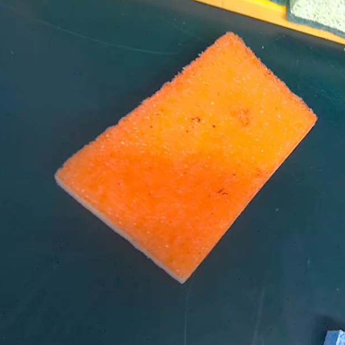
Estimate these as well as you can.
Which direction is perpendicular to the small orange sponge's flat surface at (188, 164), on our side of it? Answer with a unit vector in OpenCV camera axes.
[0.10, -0.30, -0.95]
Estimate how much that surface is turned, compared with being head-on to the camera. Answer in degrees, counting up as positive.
19
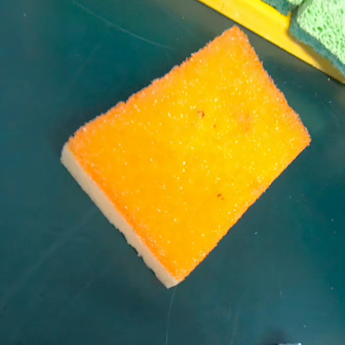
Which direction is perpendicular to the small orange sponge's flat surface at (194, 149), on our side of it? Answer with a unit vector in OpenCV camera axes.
[0.37, -0.41, -0.83]
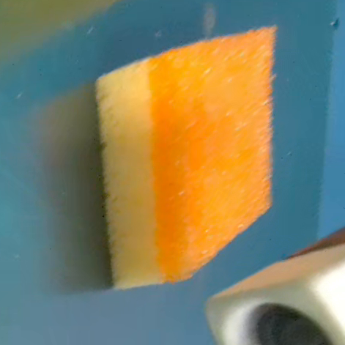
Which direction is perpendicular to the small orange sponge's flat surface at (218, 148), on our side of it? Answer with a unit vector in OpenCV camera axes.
[0.94, -0.16, -0.31]
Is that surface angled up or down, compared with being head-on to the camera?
Up
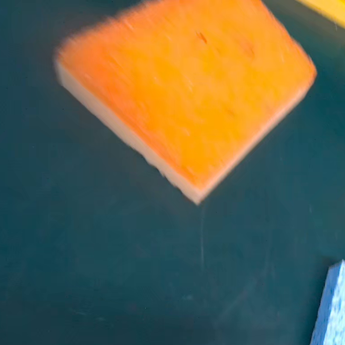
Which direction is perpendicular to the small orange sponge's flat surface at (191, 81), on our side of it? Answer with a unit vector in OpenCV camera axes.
[0.12, -0.44, -0.89]
